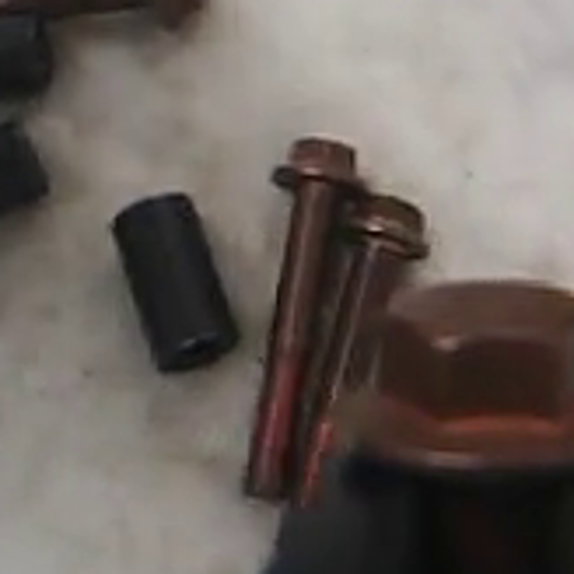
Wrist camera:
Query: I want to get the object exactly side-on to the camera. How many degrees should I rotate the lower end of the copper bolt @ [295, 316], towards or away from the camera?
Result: turn it 9° away from the camera
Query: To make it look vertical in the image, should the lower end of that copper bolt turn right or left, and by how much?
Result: turn it 10° right
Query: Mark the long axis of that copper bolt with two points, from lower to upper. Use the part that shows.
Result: [262, 499] and [326, 139]
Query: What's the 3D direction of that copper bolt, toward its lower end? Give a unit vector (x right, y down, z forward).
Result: (-0.17, 0.97, -0.17)
